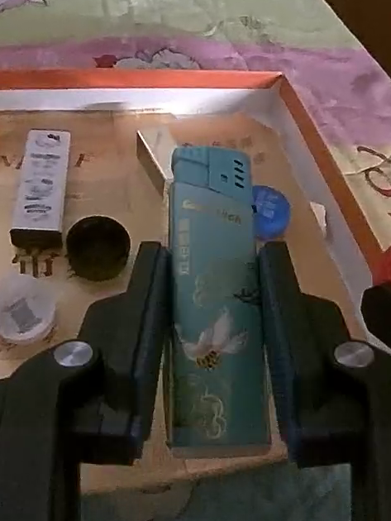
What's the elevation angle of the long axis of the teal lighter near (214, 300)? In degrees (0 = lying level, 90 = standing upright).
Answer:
7°.
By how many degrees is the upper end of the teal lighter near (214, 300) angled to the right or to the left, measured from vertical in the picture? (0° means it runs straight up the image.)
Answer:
2° to the left.
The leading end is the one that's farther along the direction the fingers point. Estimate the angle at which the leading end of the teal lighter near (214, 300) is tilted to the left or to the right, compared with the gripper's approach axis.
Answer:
2° to the left.
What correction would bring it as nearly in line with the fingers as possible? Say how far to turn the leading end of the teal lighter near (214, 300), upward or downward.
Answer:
Turn it 32° downward.
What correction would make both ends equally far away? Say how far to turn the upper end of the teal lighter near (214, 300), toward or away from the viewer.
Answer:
Turn it 25° toward the viewer.
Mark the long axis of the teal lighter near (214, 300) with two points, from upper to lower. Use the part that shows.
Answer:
(209, 145) and (220, 454)
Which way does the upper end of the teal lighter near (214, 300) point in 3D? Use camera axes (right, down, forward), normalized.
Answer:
[-0.01, -0.89, 0.46]
